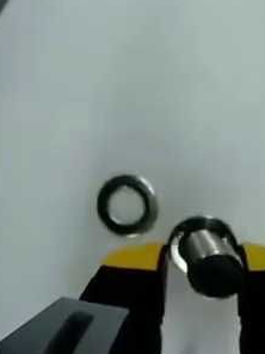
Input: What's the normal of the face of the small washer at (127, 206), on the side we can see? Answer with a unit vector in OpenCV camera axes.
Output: x=-0.18, y=-0.06, z=-0.98
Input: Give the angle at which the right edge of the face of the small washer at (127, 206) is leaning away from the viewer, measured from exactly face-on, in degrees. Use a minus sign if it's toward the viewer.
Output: -12
